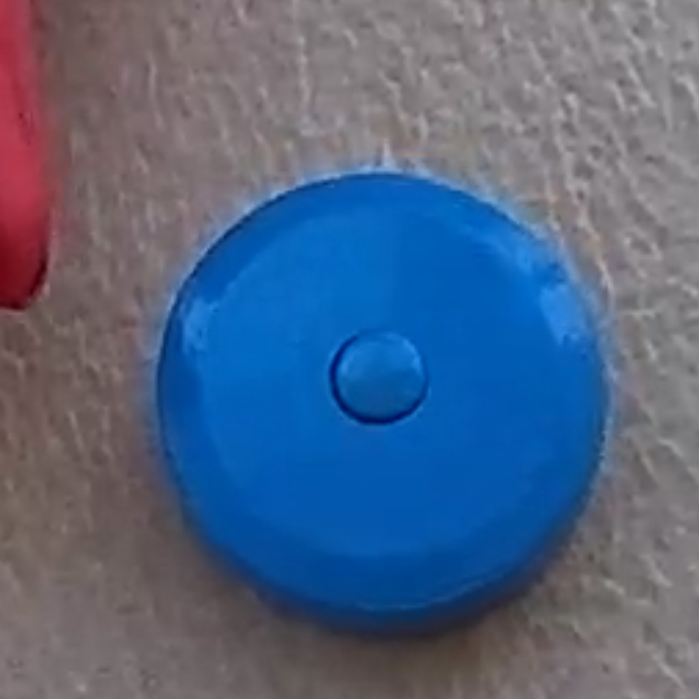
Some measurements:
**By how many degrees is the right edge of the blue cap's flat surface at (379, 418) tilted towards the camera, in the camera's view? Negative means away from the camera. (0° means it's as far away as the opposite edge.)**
2

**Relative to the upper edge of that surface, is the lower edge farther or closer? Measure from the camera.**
Closer.

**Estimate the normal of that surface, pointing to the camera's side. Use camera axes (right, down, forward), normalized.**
[-0.05, -0.36, -0.93]

